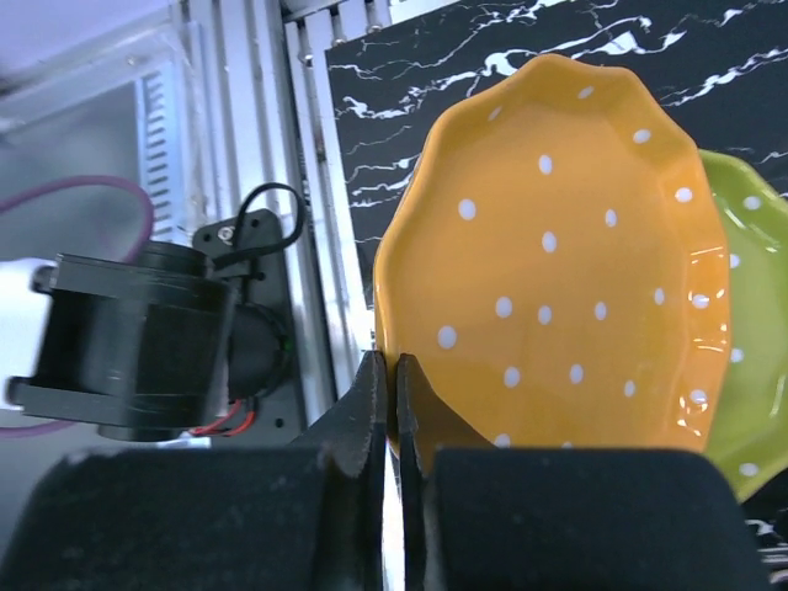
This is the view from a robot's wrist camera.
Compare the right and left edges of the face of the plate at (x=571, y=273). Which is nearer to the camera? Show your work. Normal (right, down, forward): (0.38, -0.04, -0.92)
Result: Left.
